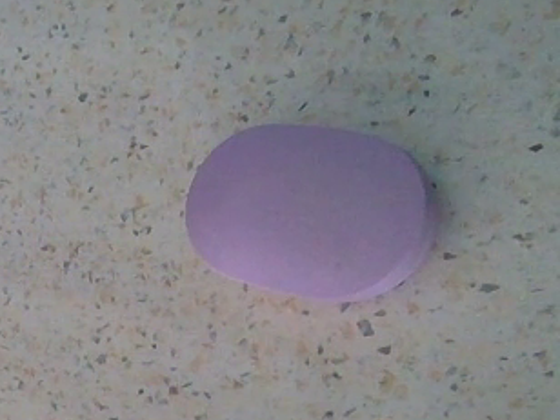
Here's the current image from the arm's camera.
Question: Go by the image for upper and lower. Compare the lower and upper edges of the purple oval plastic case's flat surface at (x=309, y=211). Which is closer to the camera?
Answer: The lower edge

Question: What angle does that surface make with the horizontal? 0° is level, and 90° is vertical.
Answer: 1°

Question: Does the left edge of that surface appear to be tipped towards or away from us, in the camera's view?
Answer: Away from us

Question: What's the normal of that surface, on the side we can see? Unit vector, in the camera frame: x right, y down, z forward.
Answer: [-0.33, -0.16, -0.93]

